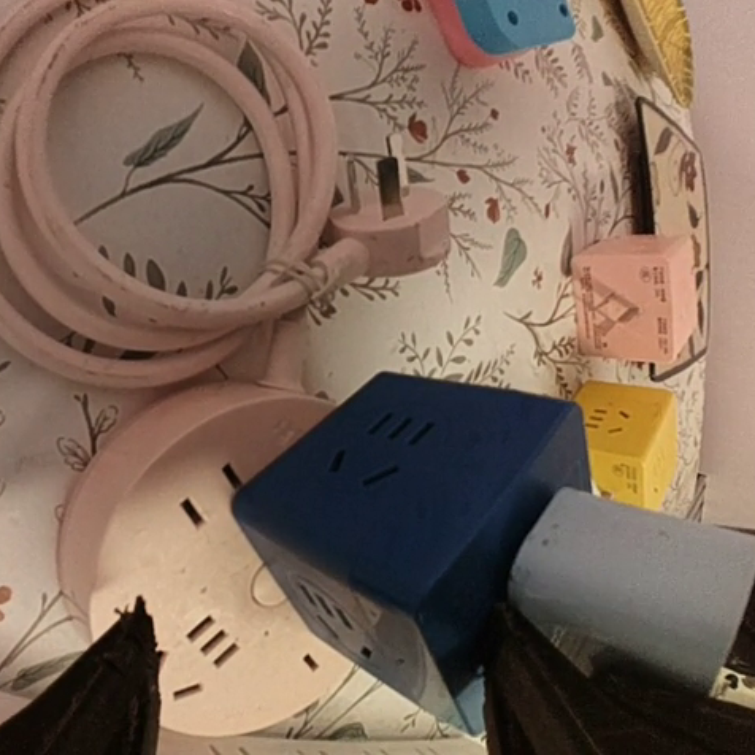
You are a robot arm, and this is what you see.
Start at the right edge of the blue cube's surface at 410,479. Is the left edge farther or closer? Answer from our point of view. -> farther
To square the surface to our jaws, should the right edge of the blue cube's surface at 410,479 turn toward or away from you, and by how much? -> turn it away from me by 23 deg
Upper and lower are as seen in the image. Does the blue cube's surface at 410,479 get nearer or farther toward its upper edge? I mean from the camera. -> farther
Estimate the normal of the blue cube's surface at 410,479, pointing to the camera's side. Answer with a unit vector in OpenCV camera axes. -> x=-0.34, y=-0.79, z=-0.50
